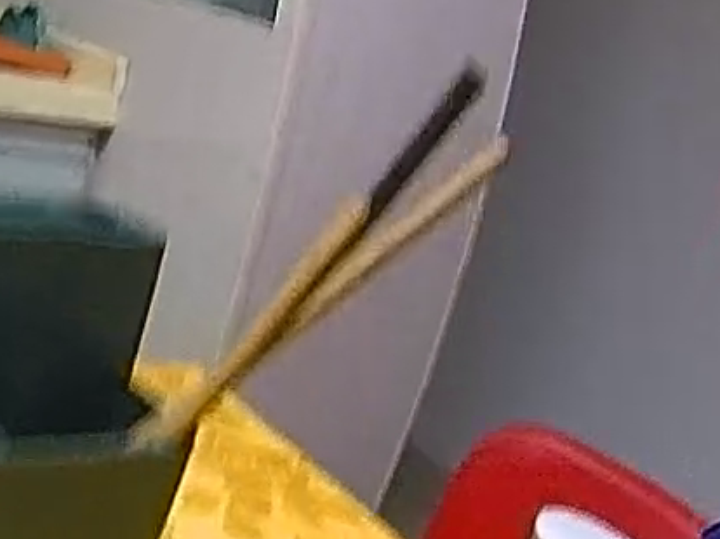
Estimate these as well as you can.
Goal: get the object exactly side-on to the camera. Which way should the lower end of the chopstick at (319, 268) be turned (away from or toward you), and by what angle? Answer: turn it toward me by 11°
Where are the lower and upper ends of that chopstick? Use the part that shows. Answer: (144, 461) and (479, 69)
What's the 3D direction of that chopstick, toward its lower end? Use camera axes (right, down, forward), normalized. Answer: (-0.68, 0.72, 0.15)
